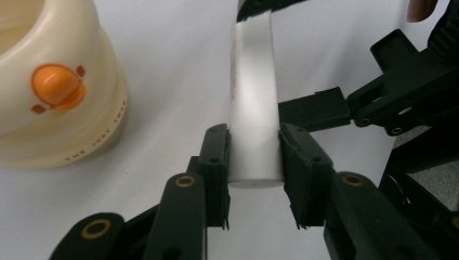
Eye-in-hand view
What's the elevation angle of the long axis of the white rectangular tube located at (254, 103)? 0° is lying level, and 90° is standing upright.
2 degrees
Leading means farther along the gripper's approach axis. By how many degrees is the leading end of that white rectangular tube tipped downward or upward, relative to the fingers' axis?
52 degrees up
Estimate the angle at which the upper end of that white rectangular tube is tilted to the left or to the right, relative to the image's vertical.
1 degree left
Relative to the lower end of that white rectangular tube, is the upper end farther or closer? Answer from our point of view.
Farther
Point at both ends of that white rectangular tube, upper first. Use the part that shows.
(252, 13) and (255, 188)
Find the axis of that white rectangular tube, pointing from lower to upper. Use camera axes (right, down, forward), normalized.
x=0.03, y=-0.94, z=0.35
